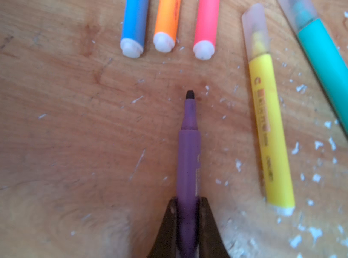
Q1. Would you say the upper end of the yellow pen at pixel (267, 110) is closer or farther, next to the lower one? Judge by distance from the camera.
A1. farther

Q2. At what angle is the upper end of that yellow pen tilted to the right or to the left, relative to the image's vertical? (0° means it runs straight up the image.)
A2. 9° left

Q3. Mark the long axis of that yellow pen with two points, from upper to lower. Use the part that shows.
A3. (251, 6) and (283, 215)

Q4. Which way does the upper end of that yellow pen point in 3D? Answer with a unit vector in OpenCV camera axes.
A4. x=-0.08, y=-0.99, z=0.11

